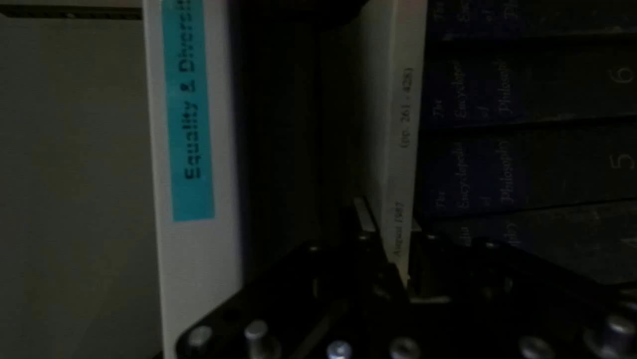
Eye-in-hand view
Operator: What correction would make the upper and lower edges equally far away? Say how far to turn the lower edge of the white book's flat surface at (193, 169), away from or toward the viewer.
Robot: 0 degrees.
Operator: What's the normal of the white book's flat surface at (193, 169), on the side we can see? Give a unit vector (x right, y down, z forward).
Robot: (0.24, 0.02, -0.97)
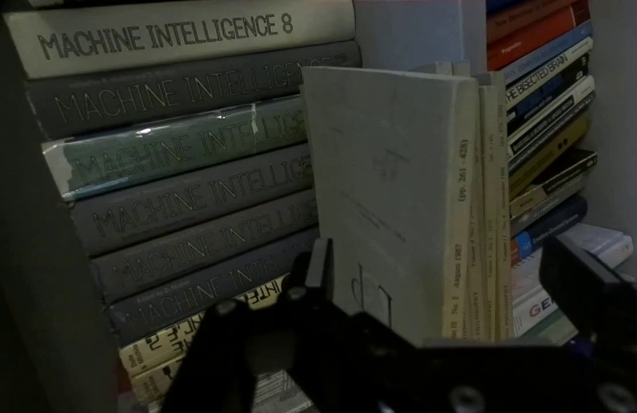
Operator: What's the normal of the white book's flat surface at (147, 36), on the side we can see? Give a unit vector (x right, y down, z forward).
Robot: (0.43, 0.22, -0.88)
